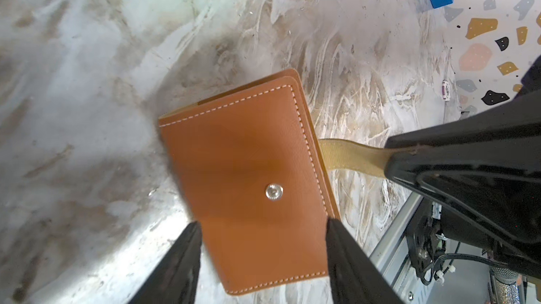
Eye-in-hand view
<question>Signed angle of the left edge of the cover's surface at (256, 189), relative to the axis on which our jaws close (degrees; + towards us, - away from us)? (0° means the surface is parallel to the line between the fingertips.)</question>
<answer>-7</answer>
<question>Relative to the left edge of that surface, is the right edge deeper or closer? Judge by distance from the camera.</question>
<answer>closer</answer>
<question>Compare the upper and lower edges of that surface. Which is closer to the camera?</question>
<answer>the upper edge</answer>
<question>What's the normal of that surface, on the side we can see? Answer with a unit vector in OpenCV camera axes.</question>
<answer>x=-0.08, y=0.42, z=-0.91</answer>
